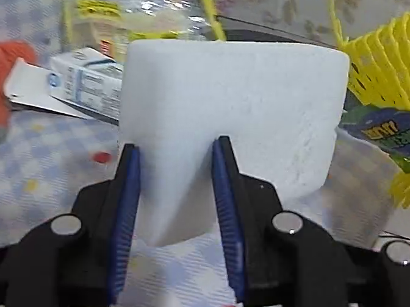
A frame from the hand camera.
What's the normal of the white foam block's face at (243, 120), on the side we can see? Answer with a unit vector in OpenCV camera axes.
x=0.56, y=0.34, z=-0.75
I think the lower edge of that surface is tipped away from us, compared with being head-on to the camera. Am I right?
yep
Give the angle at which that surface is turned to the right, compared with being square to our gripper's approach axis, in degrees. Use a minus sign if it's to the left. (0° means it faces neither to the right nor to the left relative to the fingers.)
29
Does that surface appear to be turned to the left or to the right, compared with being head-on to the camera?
right
